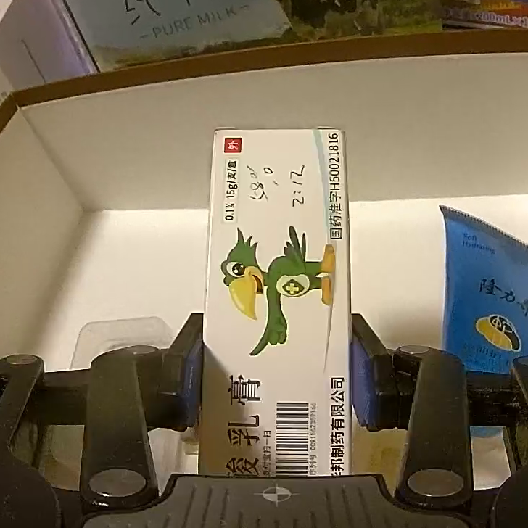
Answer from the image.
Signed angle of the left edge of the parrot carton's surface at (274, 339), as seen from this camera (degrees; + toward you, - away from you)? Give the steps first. Normal (right, down, forward): [-0.07, -0.23, -0.97]
Result: -3
